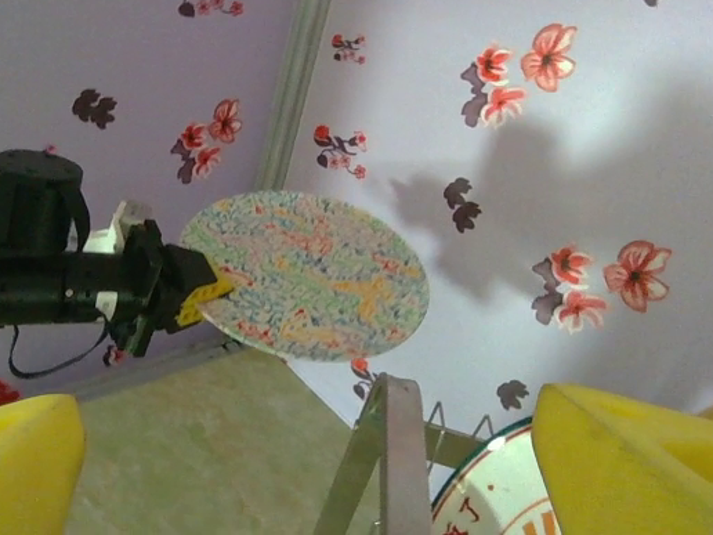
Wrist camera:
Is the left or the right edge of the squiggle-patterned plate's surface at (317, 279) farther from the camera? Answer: Right
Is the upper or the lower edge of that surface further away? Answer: Upper
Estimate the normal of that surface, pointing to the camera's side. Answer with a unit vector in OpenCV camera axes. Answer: x=0.23, y=-0.76, z=-0.61
